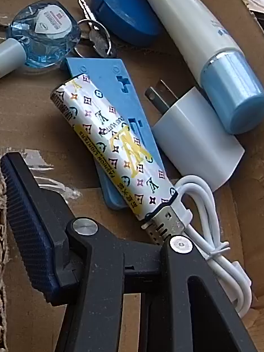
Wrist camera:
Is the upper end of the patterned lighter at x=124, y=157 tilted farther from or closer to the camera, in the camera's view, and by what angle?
0°

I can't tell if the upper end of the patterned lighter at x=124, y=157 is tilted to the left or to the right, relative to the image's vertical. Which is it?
to the left

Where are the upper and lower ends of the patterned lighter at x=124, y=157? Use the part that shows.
x=64, y=80 and x=177, y=236

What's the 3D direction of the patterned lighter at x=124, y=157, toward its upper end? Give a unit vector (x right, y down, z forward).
x=-0.61, y=-0.79, z=-0.06

